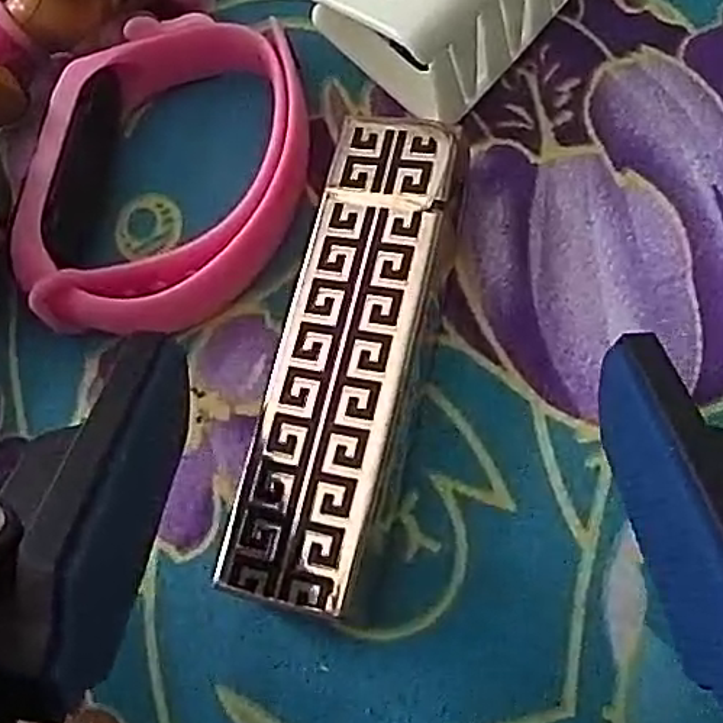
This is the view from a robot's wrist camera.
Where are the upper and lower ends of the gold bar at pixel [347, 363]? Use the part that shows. [409, 118] and [283, 607]
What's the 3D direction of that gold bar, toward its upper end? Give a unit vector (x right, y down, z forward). x=0.23, y=-0.94, z=0.25
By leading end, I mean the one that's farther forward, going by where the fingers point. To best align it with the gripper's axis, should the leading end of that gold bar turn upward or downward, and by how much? turn it down by 45°
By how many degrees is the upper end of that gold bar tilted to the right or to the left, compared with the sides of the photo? right by 14°
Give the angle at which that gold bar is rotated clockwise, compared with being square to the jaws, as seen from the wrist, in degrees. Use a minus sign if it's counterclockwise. 18
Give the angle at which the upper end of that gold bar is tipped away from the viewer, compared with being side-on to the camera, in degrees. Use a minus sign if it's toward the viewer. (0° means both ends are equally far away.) 15
